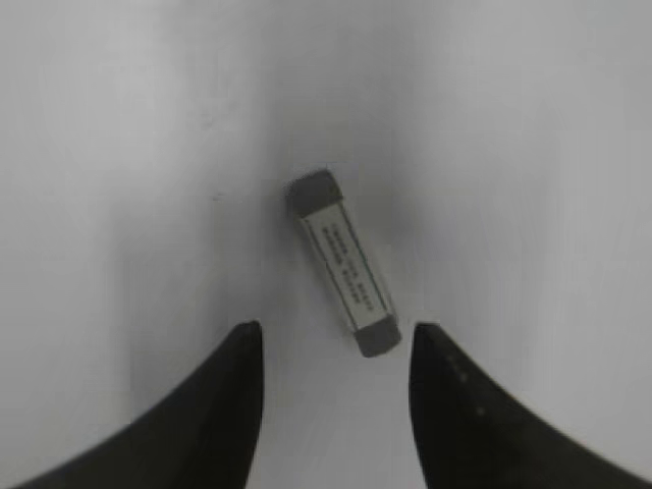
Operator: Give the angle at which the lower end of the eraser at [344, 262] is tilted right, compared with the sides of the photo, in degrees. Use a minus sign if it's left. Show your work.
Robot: Ends: lower [385, 351]; upper [304, 176]
Result: 25
